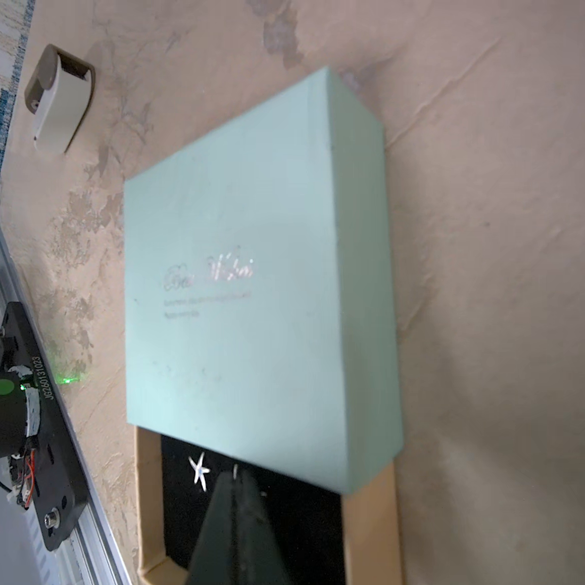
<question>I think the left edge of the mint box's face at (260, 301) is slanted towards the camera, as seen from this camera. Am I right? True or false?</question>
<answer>False</answer>
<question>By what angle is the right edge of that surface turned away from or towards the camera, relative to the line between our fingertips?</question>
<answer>40 deg towards</answer>
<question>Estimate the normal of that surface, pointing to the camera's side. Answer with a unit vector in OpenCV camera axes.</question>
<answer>[-0.51, -0.07, -0.86]</answer>
